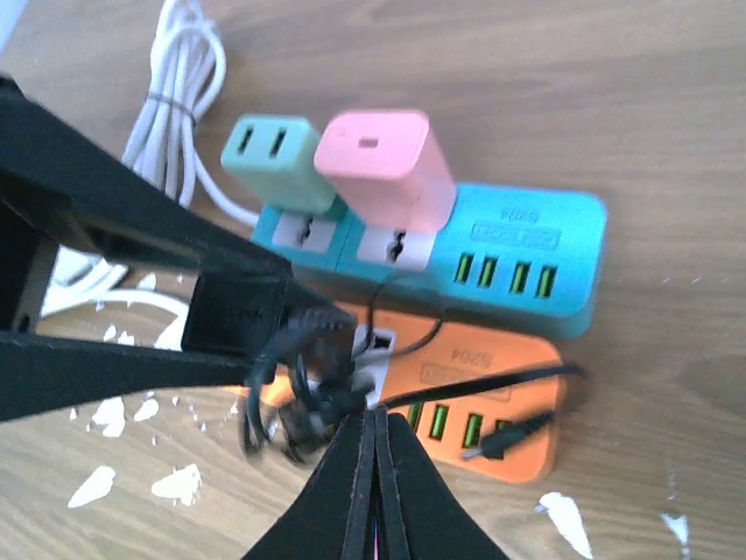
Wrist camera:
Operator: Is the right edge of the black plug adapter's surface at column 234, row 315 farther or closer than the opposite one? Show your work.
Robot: Normal (right, down, forward): x=-0.33, y=-0.29, z=-0.90
Result: closer
